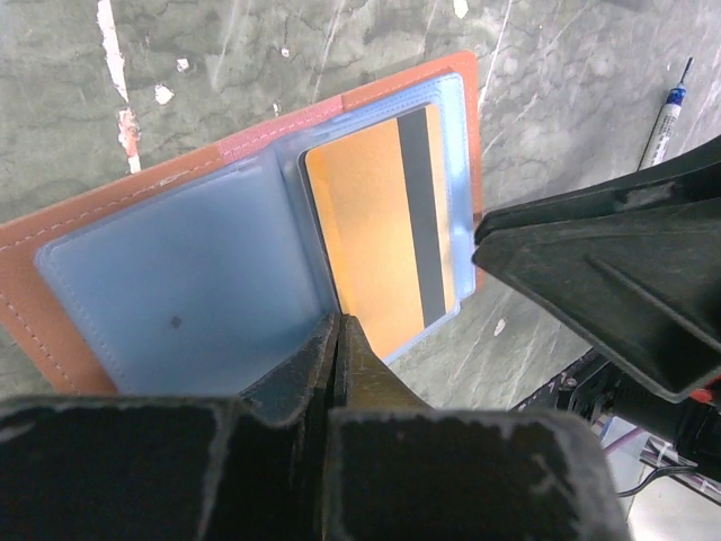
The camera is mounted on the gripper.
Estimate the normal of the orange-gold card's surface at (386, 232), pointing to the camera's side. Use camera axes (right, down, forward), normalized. (0.62, 0.31, -0.72)
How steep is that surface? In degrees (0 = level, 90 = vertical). 2°
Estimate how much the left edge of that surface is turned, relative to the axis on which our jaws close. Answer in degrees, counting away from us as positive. -39
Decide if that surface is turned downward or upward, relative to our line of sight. downward
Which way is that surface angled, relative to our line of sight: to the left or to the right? to the right
